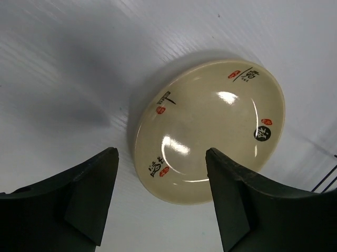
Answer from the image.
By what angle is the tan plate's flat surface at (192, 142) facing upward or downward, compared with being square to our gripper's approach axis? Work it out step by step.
Normal (right, down, forward): [0.32, 0.45, -0.83]
Fingers: [0.00, -0.77, 0.64]
Result: Up by 21 degrees

